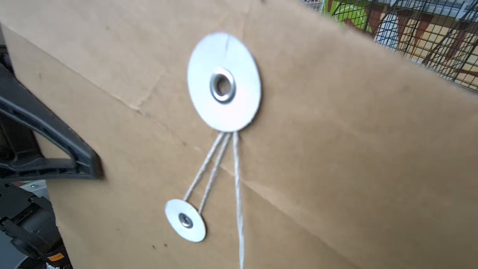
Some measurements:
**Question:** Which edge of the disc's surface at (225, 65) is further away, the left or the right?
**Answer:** left

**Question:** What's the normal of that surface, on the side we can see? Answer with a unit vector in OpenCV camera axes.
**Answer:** (-0.43, 0.26, -0.86)

